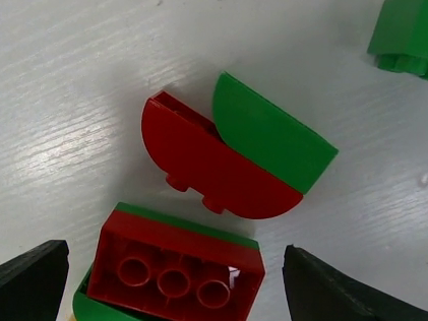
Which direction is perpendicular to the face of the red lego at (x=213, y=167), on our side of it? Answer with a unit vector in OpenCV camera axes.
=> [-0.02, 0.27, -0.96]
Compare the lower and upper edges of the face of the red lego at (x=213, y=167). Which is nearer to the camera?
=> upper
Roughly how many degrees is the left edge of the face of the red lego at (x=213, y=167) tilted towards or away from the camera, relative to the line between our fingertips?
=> away by 4 degrees
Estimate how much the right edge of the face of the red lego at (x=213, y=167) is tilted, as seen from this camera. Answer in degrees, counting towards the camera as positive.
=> 1
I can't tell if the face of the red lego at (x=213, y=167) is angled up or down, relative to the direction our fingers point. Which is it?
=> up
